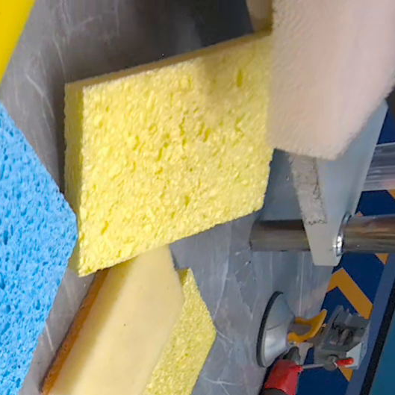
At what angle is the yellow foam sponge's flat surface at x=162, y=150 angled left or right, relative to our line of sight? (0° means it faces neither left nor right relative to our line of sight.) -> 44° right
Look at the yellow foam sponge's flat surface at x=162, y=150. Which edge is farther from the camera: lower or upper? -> The lower edge
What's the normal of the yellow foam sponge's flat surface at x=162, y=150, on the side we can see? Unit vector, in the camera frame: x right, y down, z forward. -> x=0.72, y=0.25, z=-0.65
